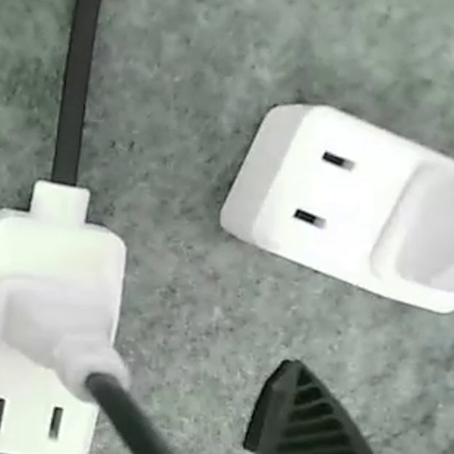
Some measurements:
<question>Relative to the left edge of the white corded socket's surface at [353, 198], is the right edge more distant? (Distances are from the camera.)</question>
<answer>yes</answer>
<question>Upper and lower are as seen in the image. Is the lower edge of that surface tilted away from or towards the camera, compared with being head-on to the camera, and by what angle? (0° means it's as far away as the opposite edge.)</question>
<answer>away from the camera by 7 degrees</answer>
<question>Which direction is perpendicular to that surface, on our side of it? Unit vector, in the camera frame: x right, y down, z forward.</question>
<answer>[0.30, 0.15, -0.94]</answer>
